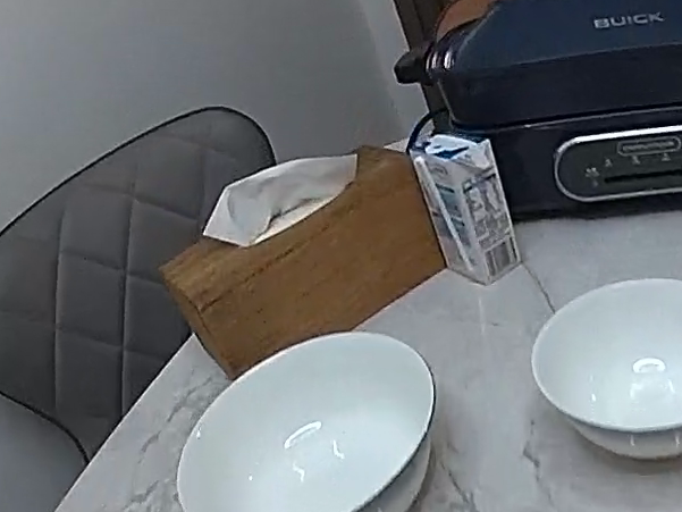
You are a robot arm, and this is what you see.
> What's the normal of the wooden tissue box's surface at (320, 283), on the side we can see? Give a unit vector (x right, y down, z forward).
x=0.46, y=0.23, z=-0.86
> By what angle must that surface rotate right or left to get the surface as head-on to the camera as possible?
turn it left by 27°
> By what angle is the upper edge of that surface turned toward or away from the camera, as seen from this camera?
toward the camera by 16°
